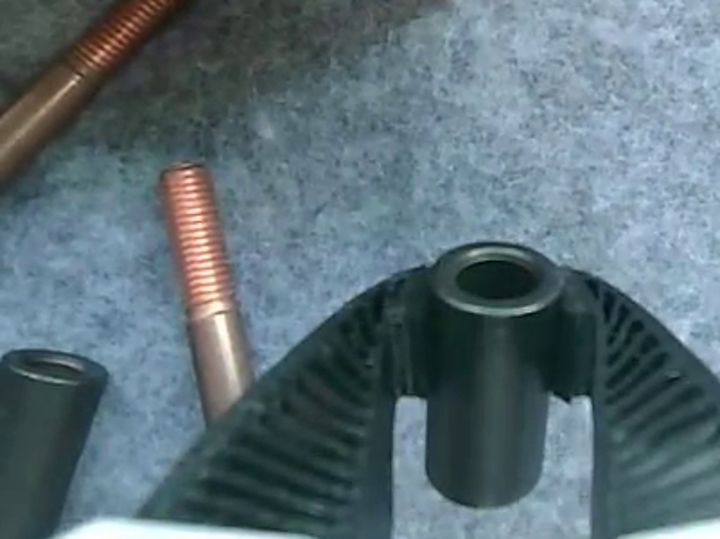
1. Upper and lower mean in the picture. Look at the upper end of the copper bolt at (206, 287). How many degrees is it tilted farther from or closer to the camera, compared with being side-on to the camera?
10 degrees farther from the camera
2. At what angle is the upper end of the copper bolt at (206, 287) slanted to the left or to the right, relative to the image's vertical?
12 degrees to the left
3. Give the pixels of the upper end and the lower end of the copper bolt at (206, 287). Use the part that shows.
(180, 164) and (232, 415)
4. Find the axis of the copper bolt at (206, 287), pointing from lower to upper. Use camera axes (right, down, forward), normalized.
x=-0.25, y=-0.96, z=0.15
